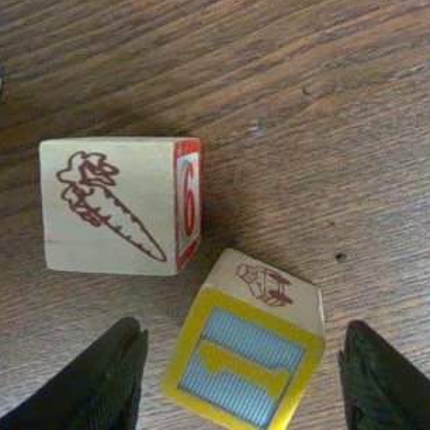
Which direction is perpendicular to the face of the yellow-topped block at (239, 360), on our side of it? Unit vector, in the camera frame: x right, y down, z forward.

[-0.20, 0.15, -0.97]

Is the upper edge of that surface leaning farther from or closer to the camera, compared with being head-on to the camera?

closer to the camera

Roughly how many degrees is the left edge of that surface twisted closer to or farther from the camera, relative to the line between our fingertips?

8 deg farther from the camera

